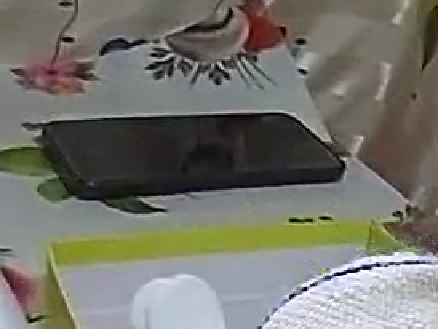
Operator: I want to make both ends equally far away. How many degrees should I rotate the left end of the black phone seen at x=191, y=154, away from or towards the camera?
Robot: turn it away from the camera by 22°
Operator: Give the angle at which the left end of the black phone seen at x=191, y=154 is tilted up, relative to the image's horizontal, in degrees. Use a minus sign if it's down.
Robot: -1
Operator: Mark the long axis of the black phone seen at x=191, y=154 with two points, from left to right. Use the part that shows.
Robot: x=37, y=159 and x=346, y=152
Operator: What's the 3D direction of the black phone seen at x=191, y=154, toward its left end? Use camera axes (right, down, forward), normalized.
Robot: (-0.92, 0.02, -0.39)
